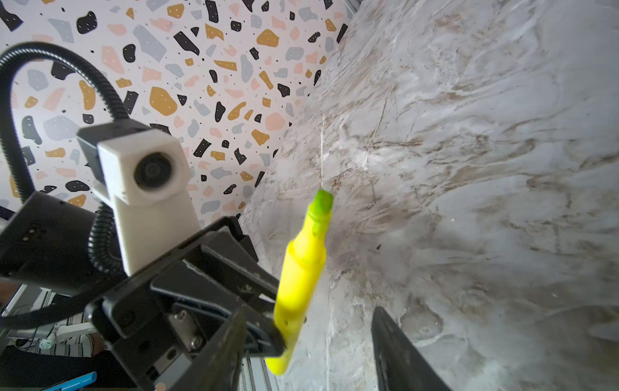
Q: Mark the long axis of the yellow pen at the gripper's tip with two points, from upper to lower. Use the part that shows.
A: (x=322, y=189) and (x=276, y=374)
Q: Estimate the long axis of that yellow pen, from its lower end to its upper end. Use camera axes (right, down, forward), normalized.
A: x=0.20, y=-0.85, z=-0.50
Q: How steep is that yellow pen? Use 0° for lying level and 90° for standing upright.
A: 28 degrees.
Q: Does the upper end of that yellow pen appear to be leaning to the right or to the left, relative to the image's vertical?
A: Right.
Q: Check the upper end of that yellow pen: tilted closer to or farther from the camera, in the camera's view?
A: Closer.
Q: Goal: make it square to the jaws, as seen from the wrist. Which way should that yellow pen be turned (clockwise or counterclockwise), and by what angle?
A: Turn it CCW by 11 degrees.
